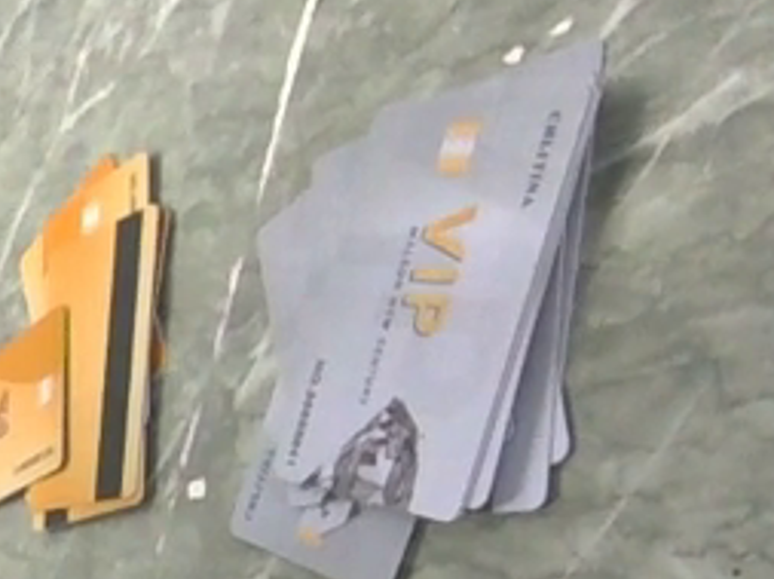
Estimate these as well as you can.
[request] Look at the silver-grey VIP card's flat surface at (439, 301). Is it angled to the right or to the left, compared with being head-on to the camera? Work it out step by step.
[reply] Normal (right, down, forward): x=-0.71, y=-0.24, z=-0.67
Result: left
